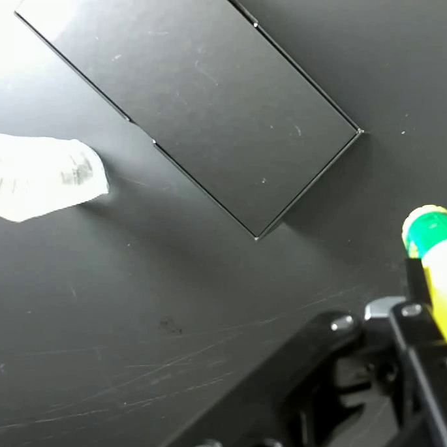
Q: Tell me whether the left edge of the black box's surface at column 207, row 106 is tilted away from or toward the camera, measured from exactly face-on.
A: Away.
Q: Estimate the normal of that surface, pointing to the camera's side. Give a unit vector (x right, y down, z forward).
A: x=-0.34, y=0.19, z=-0.92
